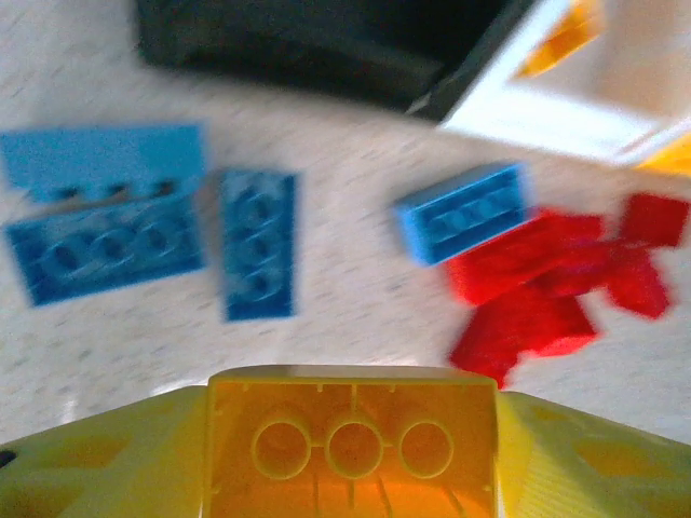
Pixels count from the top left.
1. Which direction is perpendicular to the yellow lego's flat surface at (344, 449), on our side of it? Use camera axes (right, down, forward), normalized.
(0.06, -0.09, -0.99)
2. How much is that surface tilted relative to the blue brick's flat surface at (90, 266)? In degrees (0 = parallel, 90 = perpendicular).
23°.
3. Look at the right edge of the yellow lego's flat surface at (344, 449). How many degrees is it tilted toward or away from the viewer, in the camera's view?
4° away.
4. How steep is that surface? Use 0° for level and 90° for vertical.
25°.
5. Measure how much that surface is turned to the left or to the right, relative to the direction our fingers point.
6° right.
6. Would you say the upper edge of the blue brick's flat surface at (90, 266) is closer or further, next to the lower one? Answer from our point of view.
Closer.
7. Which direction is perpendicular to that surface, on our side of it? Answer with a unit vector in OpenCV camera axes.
(0.33, 0.20, -0.92)
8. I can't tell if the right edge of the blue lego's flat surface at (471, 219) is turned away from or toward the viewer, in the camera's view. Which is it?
Away.
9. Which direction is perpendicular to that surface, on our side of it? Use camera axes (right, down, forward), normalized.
(0.27, 0.15, -0.95)
